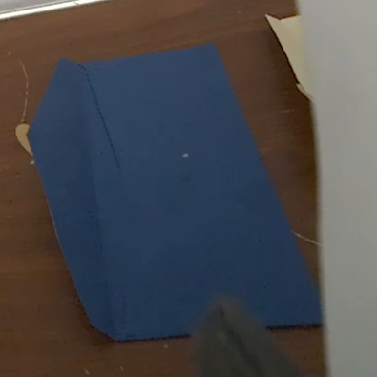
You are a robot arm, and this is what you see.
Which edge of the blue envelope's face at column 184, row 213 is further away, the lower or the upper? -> the upper edge
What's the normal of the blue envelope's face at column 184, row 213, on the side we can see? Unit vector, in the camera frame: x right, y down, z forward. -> [-0.02, -0.65, -0.76]
